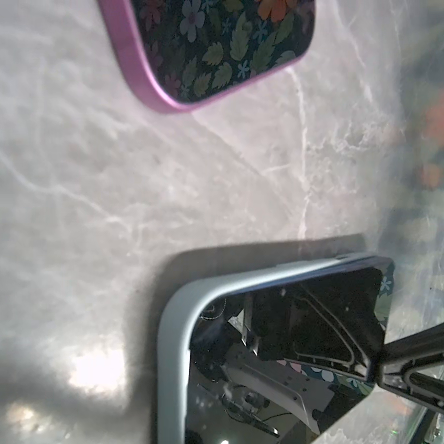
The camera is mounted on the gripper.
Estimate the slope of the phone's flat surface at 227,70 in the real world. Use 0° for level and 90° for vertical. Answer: 3 degrees
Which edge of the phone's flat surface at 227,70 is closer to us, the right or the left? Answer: Left
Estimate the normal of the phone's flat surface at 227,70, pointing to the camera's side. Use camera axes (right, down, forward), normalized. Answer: [0.73, 0.00, -0.69]
